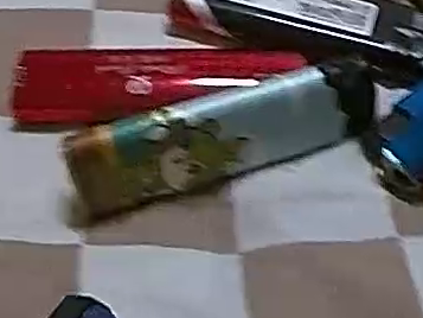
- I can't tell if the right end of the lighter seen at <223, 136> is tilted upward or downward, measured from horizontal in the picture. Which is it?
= Up.
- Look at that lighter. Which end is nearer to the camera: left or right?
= Left.
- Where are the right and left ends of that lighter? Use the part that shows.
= <374, 88> and <73, 186>
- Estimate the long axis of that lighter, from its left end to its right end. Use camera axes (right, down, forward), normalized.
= x=0.94, y=-0.31, z=0.13
